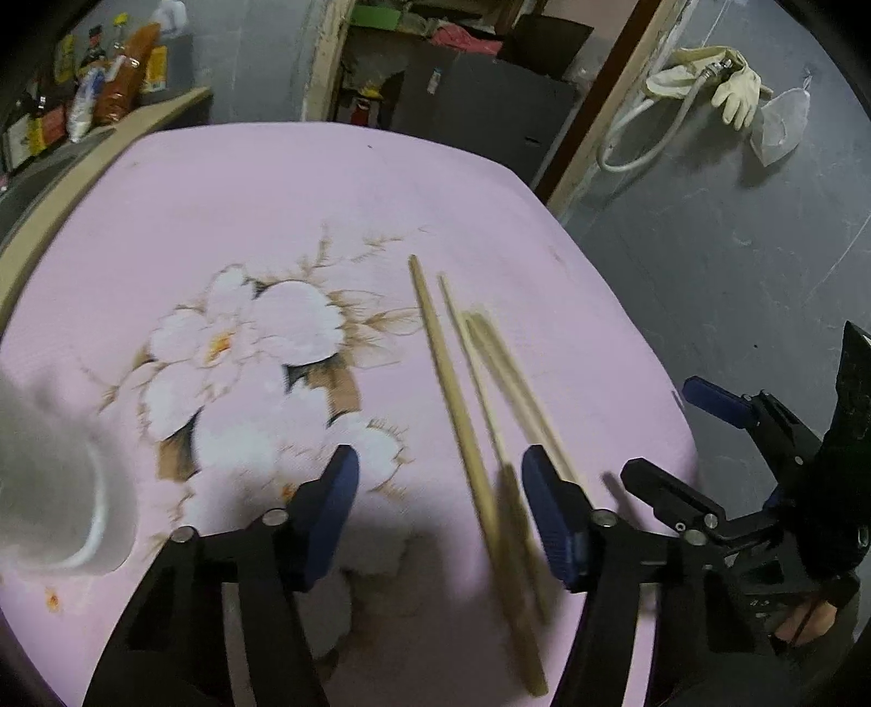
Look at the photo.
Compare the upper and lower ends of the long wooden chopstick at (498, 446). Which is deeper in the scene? upper
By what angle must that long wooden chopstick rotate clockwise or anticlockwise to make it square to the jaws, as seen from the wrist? turn it 17 deg clockwise
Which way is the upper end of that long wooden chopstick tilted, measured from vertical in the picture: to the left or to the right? left
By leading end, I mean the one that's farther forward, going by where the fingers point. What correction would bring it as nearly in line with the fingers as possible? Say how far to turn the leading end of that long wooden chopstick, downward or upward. turn it 45 deg down
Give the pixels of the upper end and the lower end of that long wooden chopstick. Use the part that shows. (443, 272) and (544, 620)
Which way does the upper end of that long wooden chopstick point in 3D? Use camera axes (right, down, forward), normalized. (-0.21, -0.83, 0.51)
